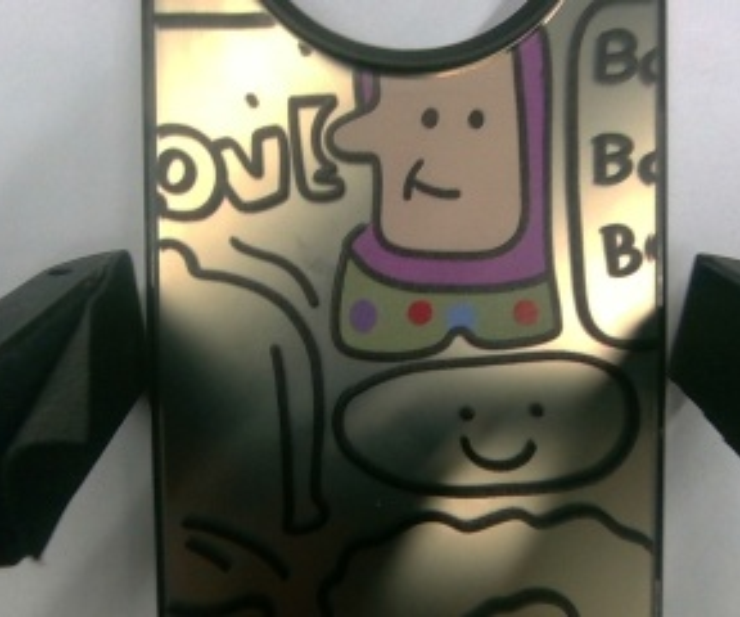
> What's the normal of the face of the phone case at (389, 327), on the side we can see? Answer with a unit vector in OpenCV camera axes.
x=0.00, y=0.04, z=-1.00
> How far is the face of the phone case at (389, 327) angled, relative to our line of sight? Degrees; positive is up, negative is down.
-4
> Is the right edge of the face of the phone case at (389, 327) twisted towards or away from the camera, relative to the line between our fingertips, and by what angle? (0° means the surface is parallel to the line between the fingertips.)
2 degrees away.
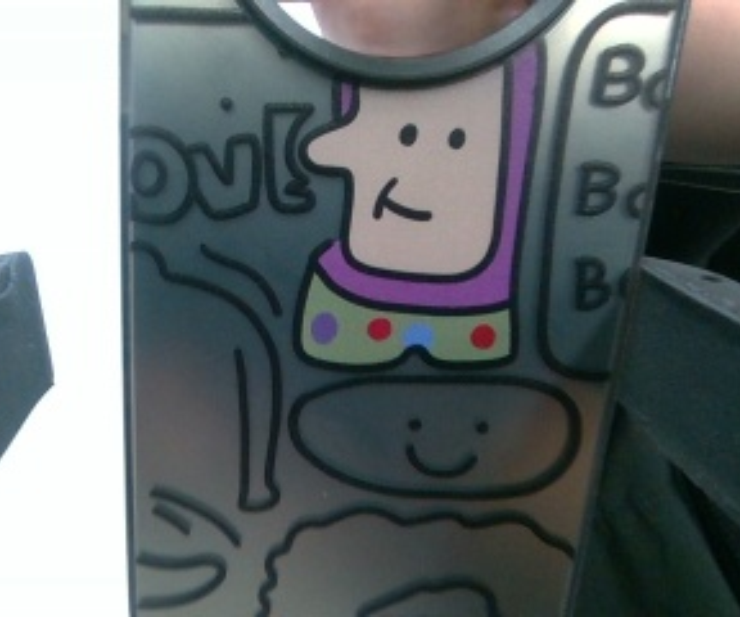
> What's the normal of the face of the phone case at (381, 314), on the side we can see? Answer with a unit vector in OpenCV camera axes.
x=0.15, y=0.21, z=-0.97
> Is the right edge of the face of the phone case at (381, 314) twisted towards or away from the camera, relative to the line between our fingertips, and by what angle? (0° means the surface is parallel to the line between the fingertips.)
1 degree away.
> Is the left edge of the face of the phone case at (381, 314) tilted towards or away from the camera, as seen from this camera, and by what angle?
10 degrees towards.
